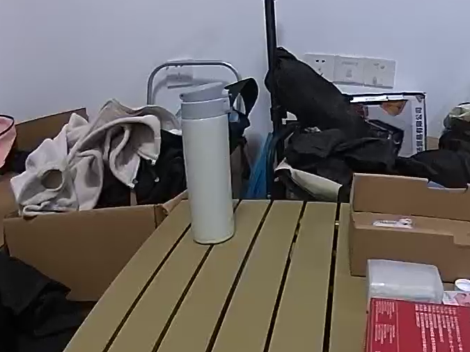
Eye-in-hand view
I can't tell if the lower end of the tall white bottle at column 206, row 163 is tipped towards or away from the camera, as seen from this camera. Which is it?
away
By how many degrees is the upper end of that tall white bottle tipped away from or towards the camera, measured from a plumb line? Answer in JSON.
{"direction": "none", "degrees": 0}
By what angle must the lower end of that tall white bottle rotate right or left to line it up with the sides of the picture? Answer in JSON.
{"turn": "left", "degrees": 5}
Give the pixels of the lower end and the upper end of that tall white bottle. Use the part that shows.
column 215, row 243 and column 201, row 84
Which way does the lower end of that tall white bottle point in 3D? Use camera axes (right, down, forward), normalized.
(0.08, 0.95, 0.31)
